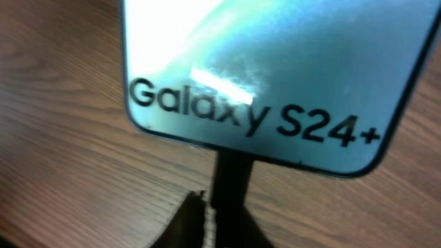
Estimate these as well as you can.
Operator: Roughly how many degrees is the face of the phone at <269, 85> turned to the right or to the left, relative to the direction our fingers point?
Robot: to the left by 14°
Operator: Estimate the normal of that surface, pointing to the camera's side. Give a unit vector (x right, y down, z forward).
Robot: x=-0.24, y=0.30, z=-0.92
